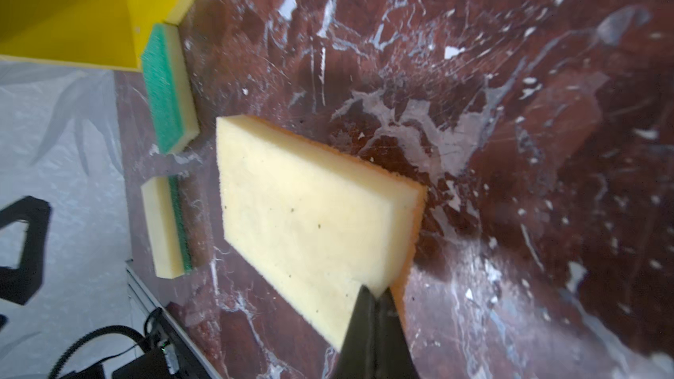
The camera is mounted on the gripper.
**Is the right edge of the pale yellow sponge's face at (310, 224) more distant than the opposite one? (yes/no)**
No.

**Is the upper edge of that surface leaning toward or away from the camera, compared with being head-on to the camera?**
Toward.

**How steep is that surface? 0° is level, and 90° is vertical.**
3°.

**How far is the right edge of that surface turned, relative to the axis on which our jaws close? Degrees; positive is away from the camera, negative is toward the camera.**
-38

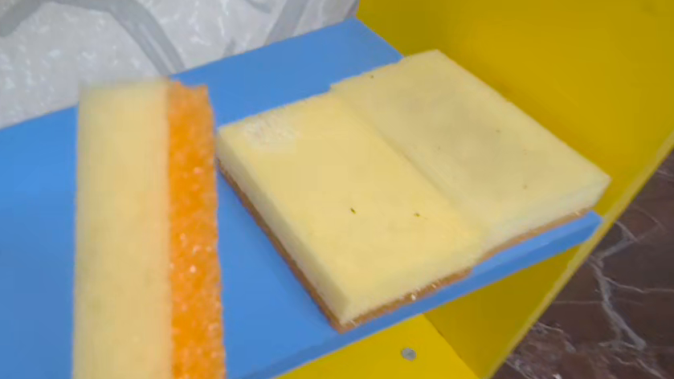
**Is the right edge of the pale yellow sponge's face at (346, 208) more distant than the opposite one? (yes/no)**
Yes.

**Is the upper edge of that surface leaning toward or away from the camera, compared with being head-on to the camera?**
Away.

